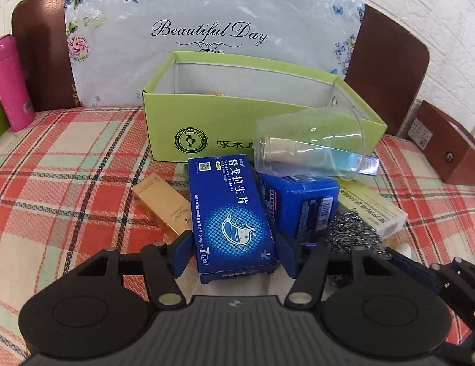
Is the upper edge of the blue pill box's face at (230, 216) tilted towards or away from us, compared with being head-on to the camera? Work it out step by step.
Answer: Normal (right, down, forward): x=0.09, y=-0.69, z=-0.71
Result: Away.
